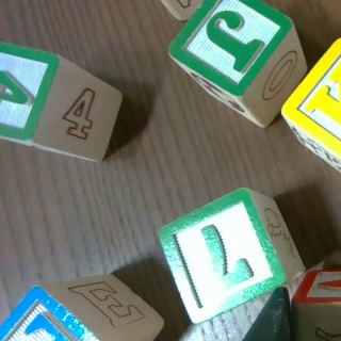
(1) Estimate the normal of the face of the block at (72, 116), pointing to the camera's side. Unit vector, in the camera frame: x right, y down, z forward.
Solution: [0.81, 0.19, -0.55]
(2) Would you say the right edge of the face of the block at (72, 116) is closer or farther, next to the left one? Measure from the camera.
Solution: Farther
